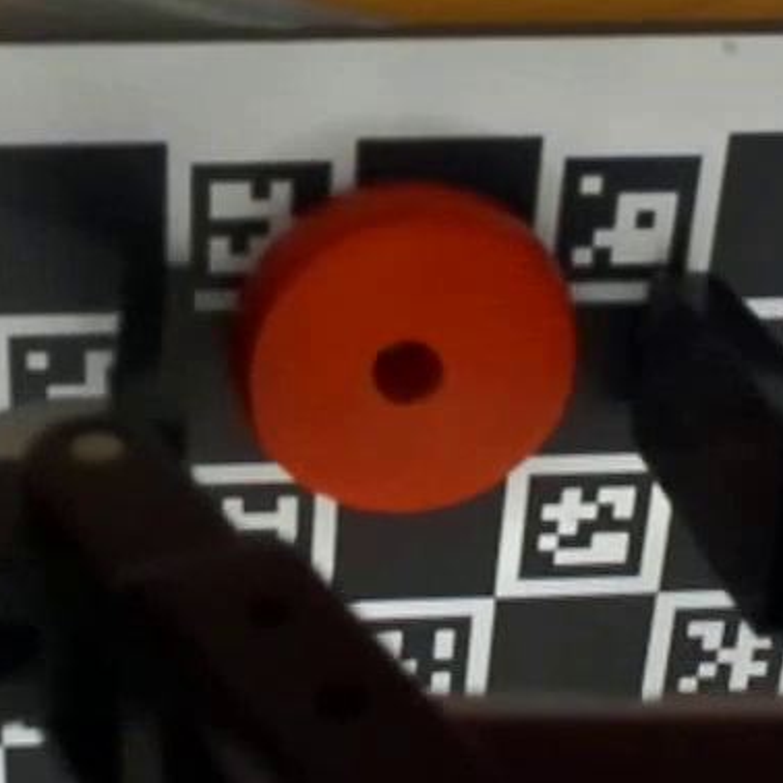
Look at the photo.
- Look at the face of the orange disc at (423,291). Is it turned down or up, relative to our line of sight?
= Down.
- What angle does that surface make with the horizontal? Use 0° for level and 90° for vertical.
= 3°.
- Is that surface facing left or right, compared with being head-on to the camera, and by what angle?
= 14° right.
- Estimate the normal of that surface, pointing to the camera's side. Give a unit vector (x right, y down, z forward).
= [0.20, 0.50, -0.84]
